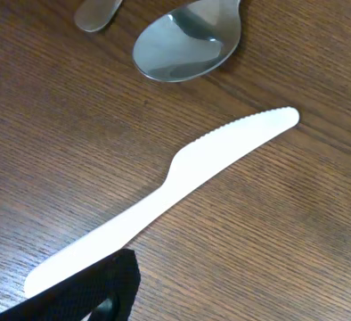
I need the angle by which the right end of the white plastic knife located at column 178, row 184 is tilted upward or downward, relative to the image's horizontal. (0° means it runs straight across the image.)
37 degrees upward
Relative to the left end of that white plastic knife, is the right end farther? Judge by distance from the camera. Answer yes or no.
No
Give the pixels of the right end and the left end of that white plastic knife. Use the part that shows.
column 289, row 99 and column 28, row 298
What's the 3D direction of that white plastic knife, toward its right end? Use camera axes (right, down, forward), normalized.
(0.76, -0.61, -0.25)
